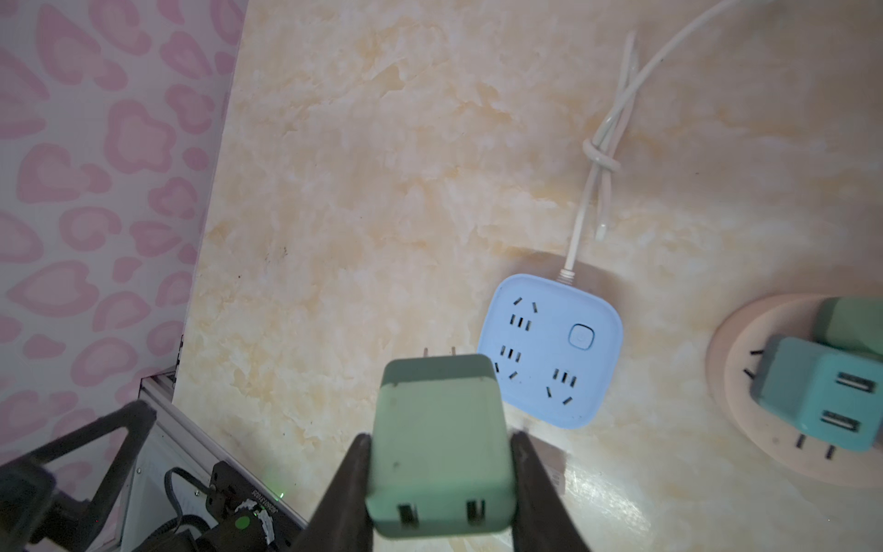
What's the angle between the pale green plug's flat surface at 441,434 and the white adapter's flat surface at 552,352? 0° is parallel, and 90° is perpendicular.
59 deg.

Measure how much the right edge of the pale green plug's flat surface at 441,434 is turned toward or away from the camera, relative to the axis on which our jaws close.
Toward the camera by 4 deg.

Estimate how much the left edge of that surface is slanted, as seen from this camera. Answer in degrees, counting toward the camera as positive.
-4

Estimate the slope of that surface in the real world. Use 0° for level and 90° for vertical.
59 deg.

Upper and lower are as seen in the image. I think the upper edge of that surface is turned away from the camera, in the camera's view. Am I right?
Yes.

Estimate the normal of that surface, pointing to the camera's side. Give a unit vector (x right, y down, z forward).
x=-0.06, y=-0.86, z=-0.51

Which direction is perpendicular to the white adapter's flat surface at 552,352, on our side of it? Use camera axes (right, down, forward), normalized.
x=-0.39, y=-0.02, z=-0.92

